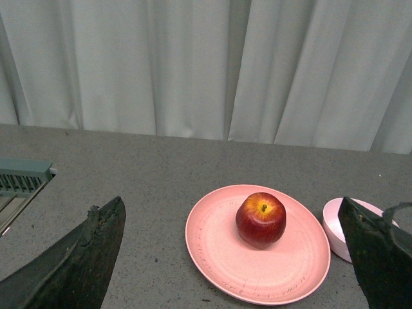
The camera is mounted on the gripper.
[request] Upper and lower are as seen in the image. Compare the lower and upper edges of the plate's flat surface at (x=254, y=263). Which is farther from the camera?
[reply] upper
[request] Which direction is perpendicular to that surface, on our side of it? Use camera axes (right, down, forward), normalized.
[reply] x=0.05, y=-0.81, z=-0.58
